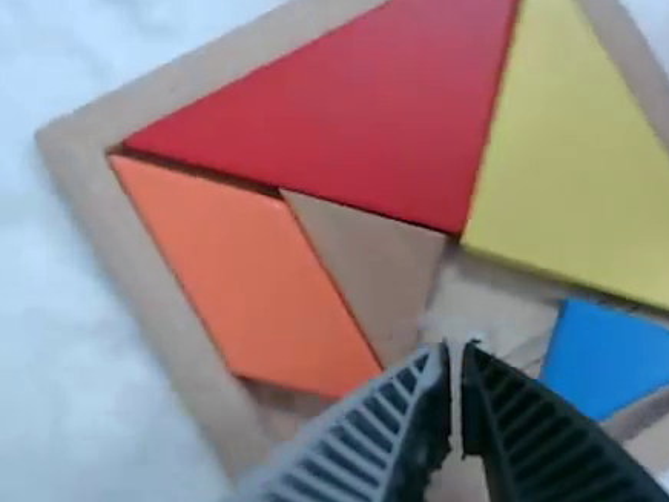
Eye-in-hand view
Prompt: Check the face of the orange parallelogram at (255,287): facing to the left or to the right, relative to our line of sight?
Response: To the left

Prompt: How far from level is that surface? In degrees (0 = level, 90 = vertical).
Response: 4 degrees

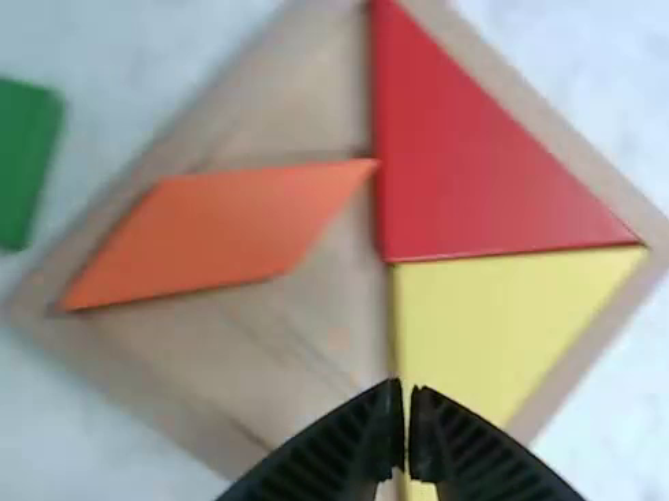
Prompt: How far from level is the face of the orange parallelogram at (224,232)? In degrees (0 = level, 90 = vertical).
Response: 1 degree

